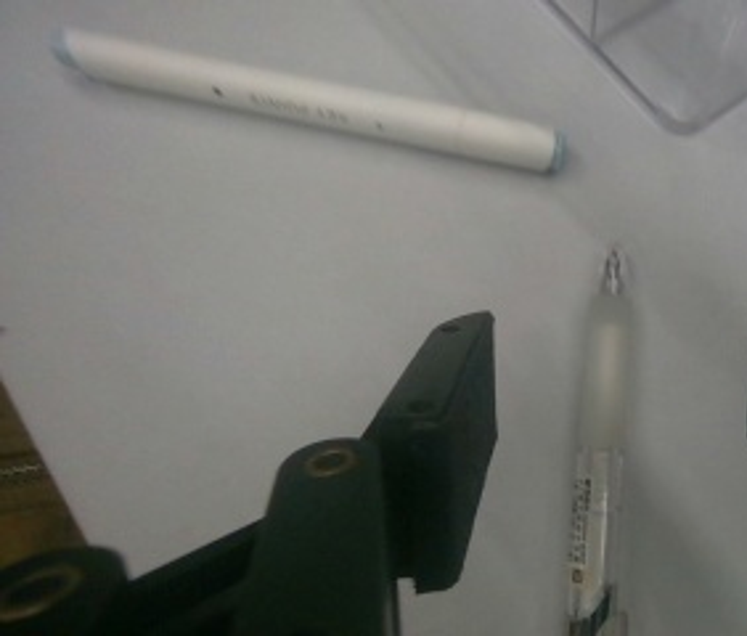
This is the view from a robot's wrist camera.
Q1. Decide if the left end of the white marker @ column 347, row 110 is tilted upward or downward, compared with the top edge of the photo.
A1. upward

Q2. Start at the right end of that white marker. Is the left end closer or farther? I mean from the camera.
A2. farther

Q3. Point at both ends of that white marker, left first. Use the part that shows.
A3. column 54, row 48 and column 564, row 154

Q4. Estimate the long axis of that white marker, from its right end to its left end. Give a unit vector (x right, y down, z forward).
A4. (-0.91, -0.22, 0.35)

